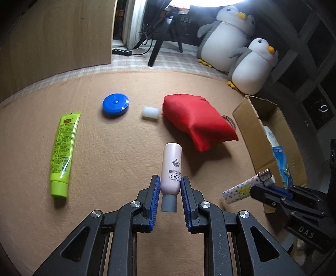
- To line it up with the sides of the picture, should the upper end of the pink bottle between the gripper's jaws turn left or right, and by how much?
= Turn it left by 5 deg.
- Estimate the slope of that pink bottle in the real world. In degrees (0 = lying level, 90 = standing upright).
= 2 deg.
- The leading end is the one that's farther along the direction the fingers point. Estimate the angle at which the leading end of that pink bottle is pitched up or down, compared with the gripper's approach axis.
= Up by 49 deg.
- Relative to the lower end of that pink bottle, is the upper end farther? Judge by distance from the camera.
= Yes.
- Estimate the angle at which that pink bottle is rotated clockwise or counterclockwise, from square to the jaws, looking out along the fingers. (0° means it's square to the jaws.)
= Clockwise by 7 deg.
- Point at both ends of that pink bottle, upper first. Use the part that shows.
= (173, 142) and (167, 211)
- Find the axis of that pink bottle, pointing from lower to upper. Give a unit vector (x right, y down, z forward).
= x=0.09, y=-0.87, z=0.48
